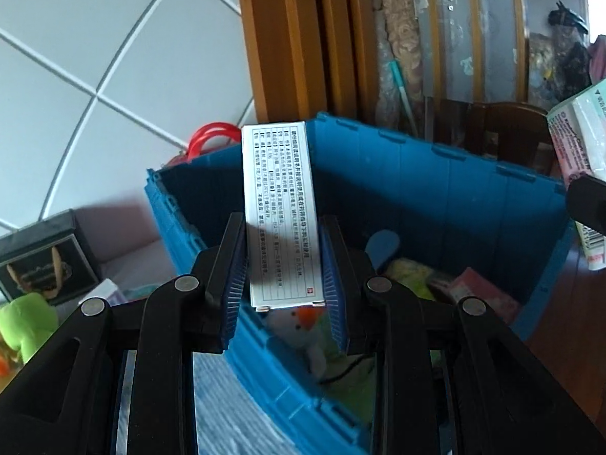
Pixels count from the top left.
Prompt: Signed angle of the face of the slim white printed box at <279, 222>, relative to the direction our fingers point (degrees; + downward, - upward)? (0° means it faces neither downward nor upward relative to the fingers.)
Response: -39

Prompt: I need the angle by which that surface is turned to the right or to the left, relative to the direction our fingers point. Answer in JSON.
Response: {"direction": "left", "degrees": 3}

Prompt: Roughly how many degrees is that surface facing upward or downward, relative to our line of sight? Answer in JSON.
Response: {"direction": "up", "degrees": 9}

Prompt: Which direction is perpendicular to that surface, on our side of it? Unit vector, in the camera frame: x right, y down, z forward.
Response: (0.03, -0.14, -0.99)

